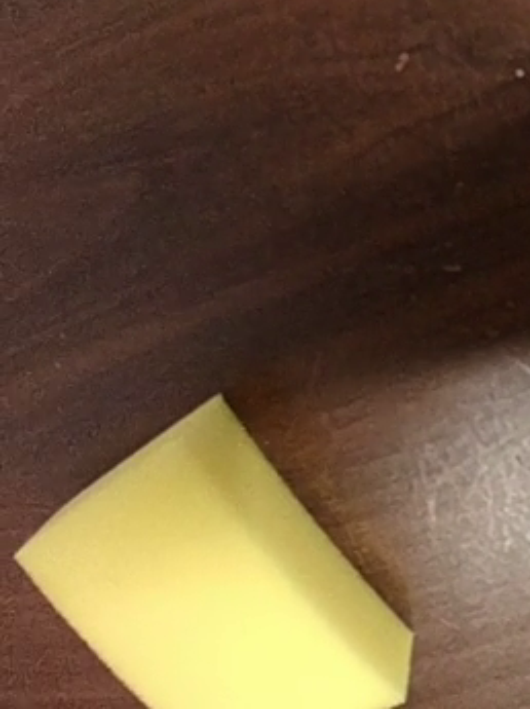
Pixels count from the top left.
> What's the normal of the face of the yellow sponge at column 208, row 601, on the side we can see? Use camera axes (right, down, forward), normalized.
[-0.29, 0.22, -0.93]
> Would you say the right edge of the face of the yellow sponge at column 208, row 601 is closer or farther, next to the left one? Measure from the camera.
closer
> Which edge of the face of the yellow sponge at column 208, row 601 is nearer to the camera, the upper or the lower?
upper
